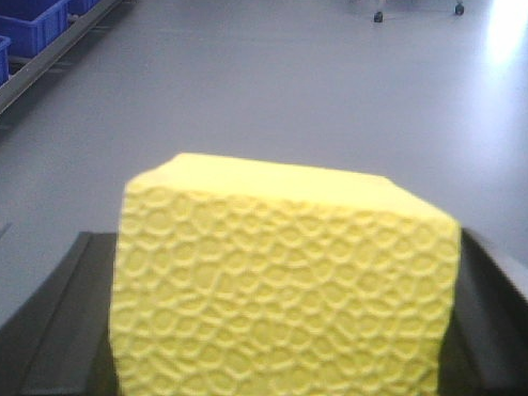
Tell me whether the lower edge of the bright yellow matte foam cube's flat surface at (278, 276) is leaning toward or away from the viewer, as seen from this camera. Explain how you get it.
Normal (right, down, forward): [0.06, 0.42, -0.91]
Result: away from the viewer
